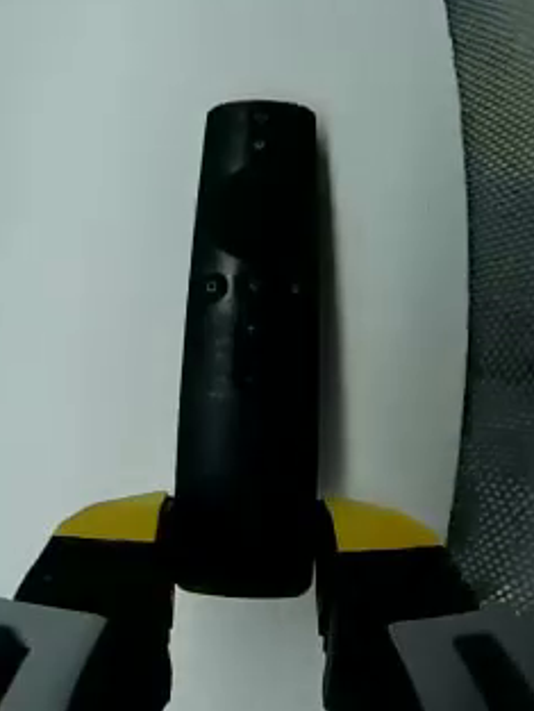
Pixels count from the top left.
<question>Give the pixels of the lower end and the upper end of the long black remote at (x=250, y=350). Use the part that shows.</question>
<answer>(x=240, y=596) and (x=258, y=101)</answer>
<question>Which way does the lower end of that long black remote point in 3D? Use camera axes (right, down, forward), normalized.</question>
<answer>x=-0.03, y=0.99, z=-0.14</answer>
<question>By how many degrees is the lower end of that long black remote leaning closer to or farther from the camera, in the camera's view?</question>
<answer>12° closer</answer>
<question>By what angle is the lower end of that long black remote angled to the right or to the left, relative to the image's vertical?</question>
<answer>2° left</answer>
